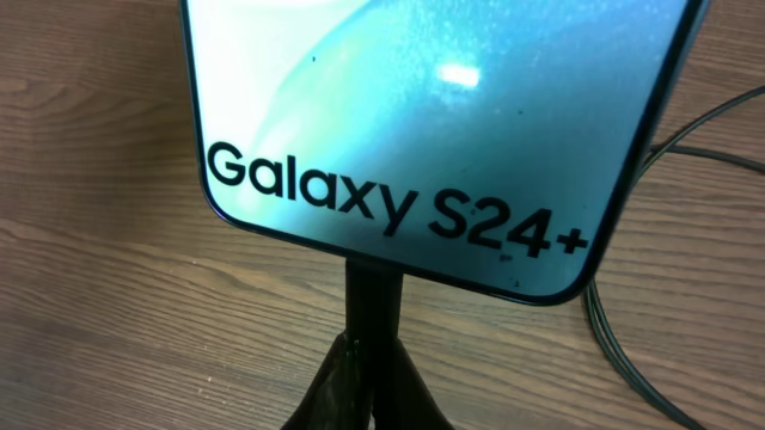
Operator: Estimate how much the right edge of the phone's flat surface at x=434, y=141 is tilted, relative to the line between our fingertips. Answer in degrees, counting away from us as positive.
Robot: -14
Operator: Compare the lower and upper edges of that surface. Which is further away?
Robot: lower
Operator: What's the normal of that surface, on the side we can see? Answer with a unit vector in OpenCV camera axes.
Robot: (-0.23, 0.39, -0.89)
